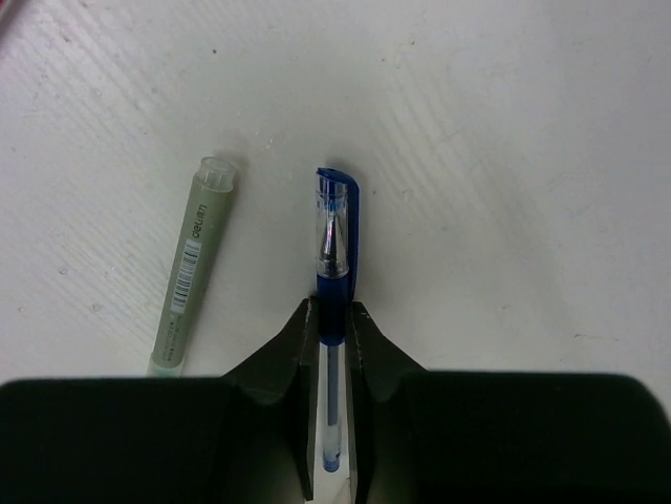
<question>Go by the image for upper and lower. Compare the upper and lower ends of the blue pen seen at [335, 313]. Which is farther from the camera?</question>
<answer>Lower.</answer>
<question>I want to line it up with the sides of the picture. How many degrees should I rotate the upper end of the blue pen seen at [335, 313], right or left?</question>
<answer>Turn it left by 2°.</answer>
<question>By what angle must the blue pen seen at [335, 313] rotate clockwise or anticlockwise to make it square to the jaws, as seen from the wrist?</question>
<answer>Turn it anticlockwise by 3°.</answer>
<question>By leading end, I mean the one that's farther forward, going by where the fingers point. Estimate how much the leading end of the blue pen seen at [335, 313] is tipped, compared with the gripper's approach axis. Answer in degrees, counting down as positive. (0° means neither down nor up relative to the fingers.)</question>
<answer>-73</answer>
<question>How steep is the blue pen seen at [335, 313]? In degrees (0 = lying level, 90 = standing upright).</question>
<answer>0°.</answer>
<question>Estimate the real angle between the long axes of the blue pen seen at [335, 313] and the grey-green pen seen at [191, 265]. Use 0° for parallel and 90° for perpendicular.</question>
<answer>20°.</answer>
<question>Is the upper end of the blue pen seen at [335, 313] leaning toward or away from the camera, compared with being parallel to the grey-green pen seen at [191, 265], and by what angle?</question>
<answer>Toward by 7°.</answer>
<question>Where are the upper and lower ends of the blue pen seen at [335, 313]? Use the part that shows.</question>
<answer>[341, 168] and [329, 471]</answer>
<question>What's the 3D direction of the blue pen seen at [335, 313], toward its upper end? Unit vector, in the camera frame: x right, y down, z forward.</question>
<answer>[0.03, -0.85, -0.53]</answer>
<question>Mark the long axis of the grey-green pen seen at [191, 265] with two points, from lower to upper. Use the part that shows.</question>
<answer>[161, 377] and [220, 159]</answer>
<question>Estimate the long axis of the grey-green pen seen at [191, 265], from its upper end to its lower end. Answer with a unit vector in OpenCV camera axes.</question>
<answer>[-0.37, 0.81, 0.45]</answer>
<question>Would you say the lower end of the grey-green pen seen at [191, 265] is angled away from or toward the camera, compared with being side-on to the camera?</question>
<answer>Away.</answer>
